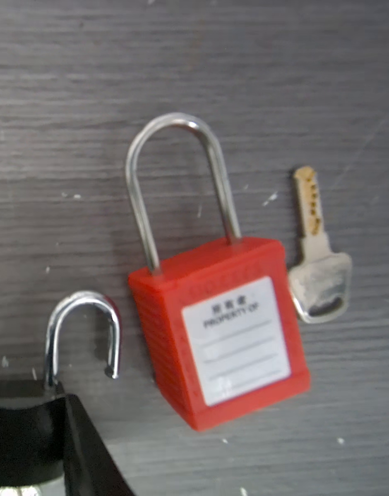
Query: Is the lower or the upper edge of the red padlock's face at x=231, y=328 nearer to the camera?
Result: upper
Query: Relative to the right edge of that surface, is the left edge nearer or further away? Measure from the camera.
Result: nearer
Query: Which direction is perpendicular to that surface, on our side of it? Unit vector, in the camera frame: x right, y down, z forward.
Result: x=0.57, y=0.10, z=-0.81
